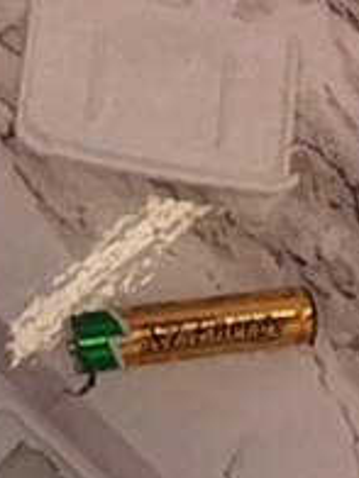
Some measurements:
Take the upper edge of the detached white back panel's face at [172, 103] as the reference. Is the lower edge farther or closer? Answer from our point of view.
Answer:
Closer
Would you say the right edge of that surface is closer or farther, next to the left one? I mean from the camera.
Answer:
Farther
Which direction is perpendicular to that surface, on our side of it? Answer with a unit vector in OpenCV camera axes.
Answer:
x=0.26, y=-0.16, z=-0.95
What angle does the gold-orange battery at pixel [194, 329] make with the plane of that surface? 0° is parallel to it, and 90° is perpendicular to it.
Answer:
1 degree
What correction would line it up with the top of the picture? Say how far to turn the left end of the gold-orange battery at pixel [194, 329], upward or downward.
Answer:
Turn it 5 degrees upward
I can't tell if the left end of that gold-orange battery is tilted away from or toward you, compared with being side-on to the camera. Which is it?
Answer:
Toward me
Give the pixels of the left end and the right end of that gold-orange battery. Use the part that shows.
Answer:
[70, 342] and [317, 319]
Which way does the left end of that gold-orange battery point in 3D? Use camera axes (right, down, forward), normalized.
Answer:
x=-0.96, y=0.09, z=-0.26
